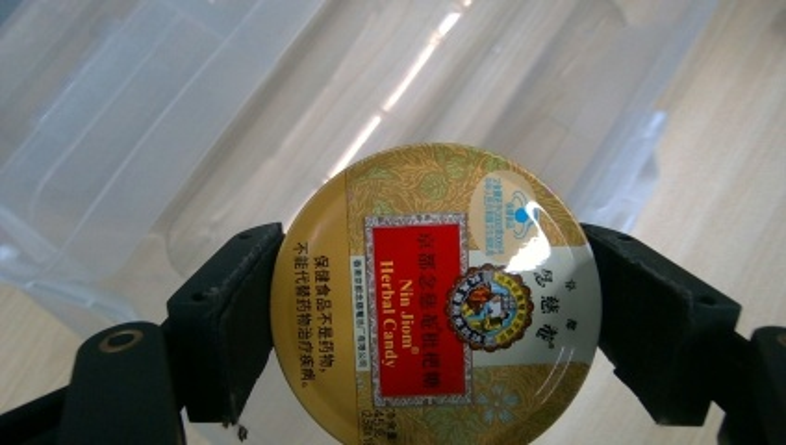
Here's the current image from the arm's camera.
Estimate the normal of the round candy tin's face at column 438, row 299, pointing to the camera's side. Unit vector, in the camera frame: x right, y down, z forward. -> [-0.02, -0.01, -1.00]
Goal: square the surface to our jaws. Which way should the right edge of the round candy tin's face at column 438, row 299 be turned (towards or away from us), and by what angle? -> turn it 1 degree away from us
